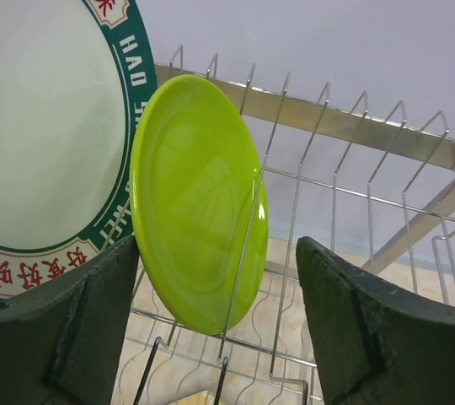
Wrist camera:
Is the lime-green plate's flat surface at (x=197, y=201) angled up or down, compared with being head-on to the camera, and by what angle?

7 degrees up

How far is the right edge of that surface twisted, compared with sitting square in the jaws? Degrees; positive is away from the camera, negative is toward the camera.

59

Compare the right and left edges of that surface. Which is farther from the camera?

Right

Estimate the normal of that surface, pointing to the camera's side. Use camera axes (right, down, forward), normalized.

x=0.86, y=-0.07, z=-0.50

